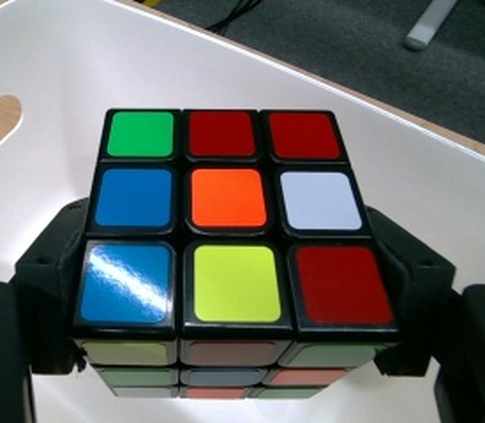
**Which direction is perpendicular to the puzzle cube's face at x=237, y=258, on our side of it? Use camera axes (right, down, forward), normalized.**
[0.12, -0.53, -0.84]

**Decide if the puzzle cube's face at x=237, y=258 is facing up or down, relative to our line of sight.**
Up

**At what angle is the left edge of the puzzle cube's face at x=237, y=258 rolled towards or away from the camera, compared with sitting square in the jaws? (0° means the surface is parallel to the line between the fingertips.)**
Away by 1°

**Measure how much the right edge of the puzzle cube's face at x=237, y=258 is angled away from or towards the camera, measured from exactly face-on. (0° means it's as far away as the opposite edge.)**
Away by 7°

